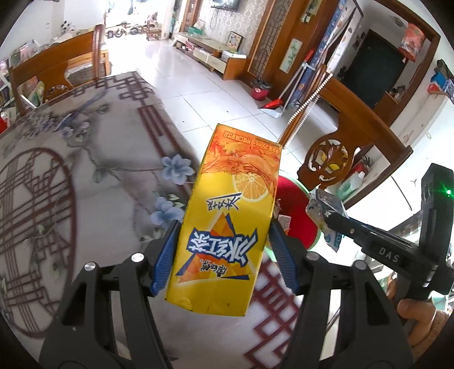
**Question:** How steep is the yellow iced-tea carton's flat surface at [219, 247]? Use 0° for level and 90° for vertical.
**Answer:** 14 degrees

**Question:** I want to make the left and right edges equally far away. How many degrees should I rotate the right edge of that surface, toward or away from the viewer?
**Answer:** Turn it toward the viewer by 7 degrees

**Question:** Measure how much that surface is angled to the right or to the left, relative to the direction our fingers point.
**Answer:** Right by 11 degrees

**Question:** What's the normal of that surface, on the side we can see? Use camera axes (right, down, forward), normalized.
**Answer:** (0.17, -0.33, -0.93)

